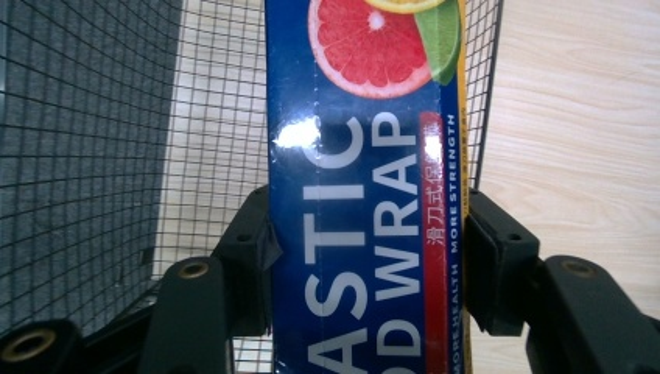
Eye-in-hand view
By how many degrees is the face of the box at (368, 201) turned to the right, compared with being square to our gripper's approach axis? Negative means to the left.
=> -4
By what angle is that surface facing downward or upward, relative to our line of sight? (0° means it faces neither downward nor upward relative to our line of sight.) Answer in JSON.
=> {"direction": "down", "degrees": 2}
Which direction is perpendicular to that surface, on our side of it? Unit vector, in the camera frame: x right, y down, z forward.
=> (-0.07, -0.01, -1.00)
